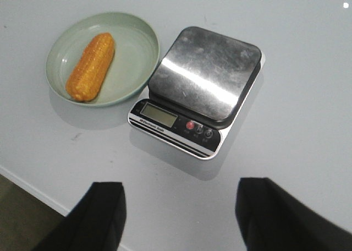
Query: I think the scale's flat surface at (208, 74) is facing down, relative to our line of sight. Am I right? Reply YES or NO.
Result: NO
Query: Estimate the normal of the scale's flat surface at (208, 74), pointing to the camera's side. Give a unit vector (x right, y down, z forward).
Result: (-0.11, -0.44, -0.89)
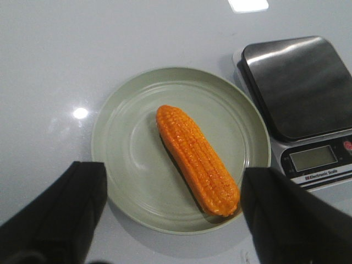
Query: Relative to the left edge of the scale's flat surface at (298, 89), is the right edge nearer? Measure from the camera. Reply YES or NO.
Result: NO
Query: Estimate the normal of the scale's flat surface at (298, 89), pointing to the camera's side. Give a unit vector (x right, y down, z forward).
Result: (0.12, -0.39, -0.91)
